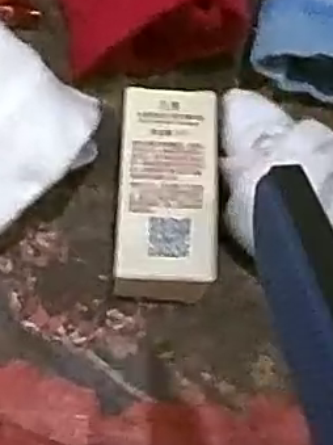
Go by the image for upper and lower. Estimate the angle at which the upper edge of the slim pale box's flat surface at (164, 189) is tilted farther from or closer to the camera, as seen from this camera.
18° farther
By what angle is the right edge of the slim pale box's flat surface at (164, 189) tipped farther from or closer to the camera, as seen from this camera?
5° farther
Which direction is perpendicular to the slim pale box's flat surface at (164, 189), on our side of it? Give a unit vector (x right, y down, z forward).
x=0.09, y=-0.27, z=-0.96
